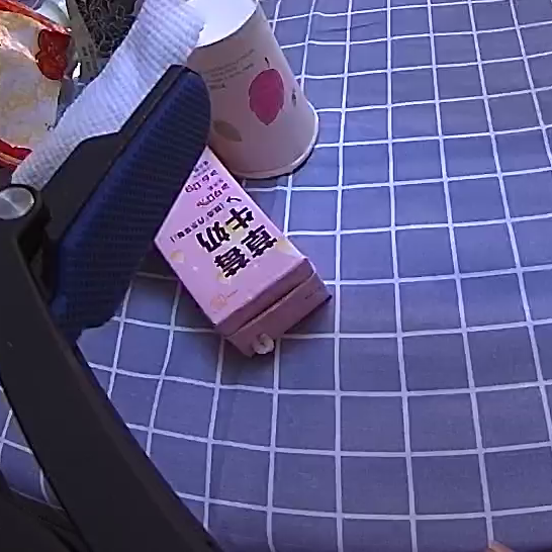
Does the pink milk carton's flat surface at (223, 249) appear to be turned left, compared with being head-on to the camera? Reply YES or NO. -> YES
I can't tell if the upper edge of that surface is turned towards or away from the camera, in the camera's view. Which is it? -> away from the camera
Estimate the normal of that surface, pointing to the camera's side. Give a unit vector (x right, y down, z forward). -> x=-0.32, y=-0.45, z=-0.84
